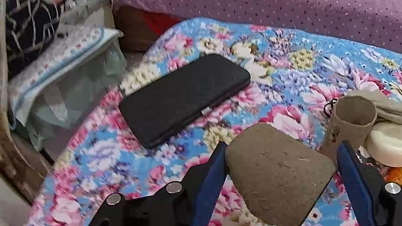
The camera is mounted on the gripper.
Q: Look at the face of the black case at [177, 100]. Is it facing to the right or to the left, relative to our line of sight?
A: to the left
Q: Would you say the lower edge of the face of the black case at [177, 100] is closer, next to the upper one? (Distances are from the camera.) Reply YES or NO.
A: YES
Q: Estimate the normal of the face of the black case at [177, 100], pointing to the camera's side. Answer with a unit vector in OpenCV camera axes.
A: x=-0.10, y=-0.66, z=-0.74
